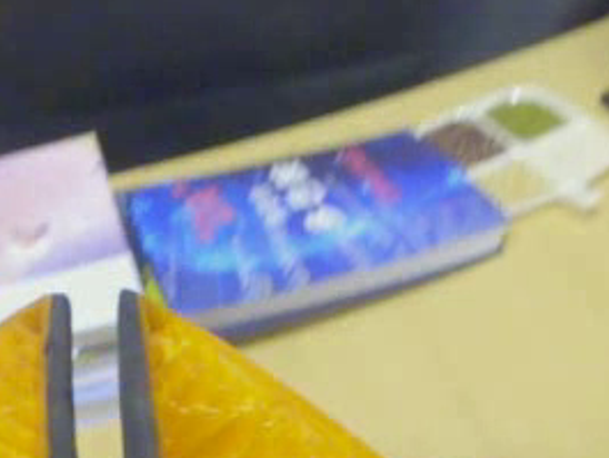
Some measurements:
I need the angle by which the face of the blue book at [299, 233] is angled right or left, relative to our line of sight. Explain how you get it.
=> Normal (right, down, forward): (0.01, -0.73, -0.68)
Result: 1 degree right
